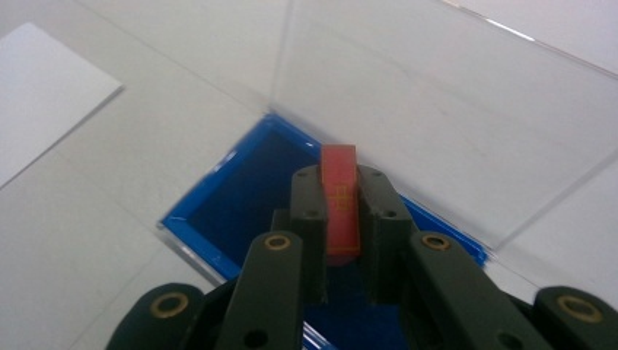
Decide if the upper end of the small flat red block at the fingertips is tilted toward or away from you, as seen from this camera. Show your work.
Ends: upper (337, 144); lower (345, 263)
Axis, lower to upper (right, down, forward): (-0.01, -0.89, 0.45)
Result: away from me
